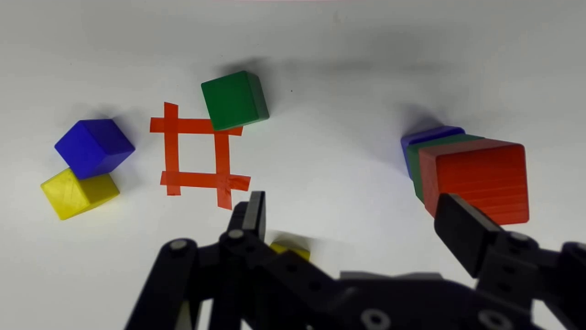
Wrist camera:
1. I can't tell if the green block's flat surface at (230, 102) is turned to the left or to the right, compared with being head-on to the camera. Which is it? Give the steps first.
Normal (right, down, forward): (-0.15, 0.16, -0.98)
Result: left
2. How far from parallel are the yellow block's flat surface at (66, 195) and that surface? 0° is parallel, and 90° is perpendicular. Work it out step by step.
Normal (right, down, forward): (-0.12, 0.15, -0.98)
Other normal: (-0.15, 0.16, -0.98)
Result: 2 deg
